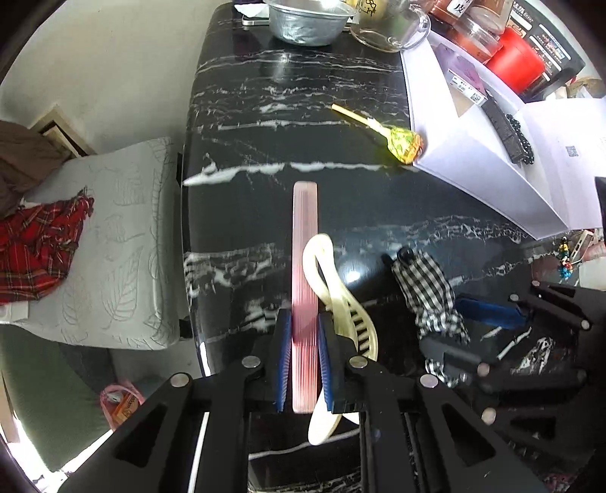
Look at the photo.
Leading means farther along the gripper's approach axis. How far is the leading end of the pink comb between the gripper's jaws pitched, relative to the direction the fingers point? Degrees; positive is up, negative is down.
62

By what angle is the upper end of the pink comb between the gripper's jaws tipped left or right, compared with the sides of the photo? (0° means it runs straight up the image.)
1° left

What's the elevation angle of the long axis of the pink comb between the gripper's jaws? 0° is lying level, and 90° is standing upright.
3°

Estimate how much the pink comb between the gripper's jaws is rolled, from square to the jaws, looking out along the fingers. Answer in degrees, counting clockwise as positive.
-1

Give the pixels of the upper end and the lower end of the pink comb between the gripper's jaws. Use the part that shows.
(302, 181) and (304, 413)

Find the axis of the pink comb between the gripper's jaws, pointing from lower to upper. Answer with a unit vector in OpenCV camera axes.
x=-0.01, y=-0.97, z=0.25

